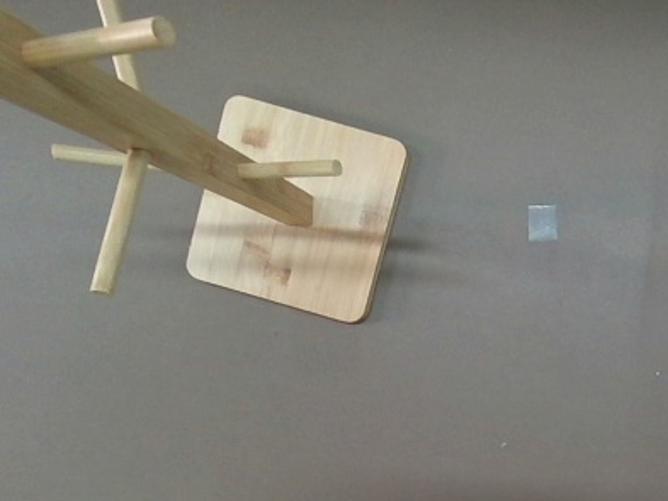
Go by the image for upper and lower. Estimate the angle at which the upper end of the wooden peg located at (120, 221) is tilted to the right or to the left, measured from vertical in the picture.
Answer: 15° right
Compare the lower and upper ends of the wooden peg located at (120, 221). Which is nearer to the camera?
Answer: Lower
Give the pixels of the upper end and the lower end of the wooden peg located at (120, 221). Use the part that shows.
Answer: (139, 149) and (101, 293)
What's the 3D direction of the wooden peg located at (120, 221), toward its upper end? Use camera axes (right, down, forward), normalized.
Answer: (0.17, -0.89, 0.42)
